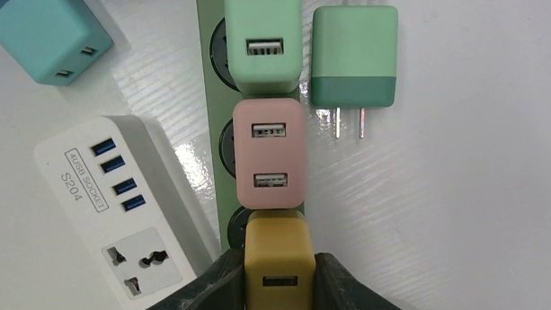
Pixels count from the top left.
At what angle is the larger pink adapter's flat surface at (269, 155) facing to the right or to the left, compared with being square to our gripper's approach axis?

To the right by 2 degrees.

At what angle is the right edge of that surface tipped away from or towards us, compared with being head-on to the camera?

Towards us by 1 degree.

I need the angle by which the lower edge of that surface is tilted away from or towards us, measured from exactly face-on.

Away from us by 5 degrees.

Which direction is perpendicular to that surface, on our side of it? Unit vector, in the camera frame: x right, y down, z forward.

x=0.01, y=0.08, z=-1.00

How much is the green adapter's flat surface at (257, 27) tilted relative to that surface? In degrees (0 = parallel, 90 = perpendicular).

1 degree.

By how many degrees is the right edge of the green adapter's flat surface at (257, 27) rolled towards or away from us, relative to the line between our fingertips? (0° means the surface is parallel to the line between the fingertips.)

Away from us by 1 degree.

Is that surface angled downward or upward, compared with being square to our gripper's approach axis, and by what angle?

Upward by 35 degrees.

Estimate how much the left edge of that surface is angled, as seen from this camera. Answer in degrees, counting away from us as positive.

3

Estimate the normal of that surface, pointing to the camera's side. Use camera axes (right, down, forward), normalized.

x=-0.01, y=0.09, z=-1.00

